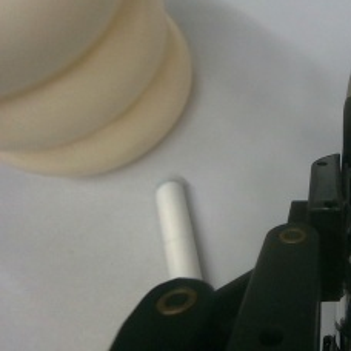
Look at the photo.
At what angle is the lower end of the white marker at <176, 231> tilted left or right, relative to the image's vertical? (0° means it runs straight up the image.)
right by 10 deg
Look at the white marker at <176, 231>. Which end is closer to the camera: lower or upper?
lower
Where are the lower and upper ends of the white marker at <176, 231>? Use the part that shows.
<186, 282> and <168, 181>
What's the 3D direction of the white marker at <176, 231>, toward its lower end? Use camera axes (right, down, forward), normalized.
x=0.16, y=0.92, z=-0.36
